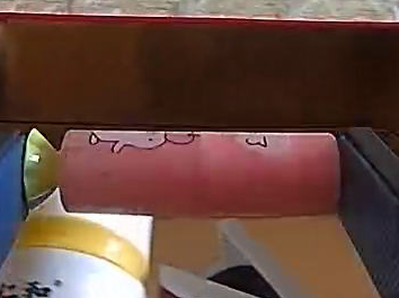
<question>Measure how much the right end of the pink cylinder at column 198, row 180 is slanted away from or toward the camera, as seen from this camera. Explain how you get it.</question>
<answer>Ends: right column 338, row 186; left column 58, row 170
Axis, left to right (right, down, forward): x=1.00, y=0.06, z=-0.07
Result: 4 degrees toward.</answer>
